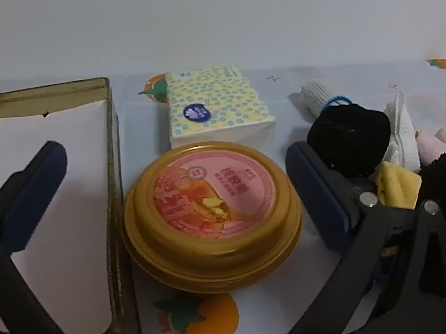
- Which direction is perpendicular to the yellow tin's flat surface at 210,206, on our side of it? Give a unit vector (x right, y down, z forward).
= x=0.05, y=-0.72, z=-0.69
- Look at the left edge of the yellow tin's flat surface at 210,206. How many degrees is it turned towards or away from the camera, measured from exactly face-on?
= towards by 2°
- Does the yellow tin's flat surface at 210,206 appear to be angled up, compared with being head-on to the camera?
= yes
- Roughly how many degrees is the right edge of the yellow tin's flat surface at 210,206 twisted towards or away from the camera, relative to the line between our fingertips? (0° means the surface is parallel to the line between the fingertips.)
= towards by 3°
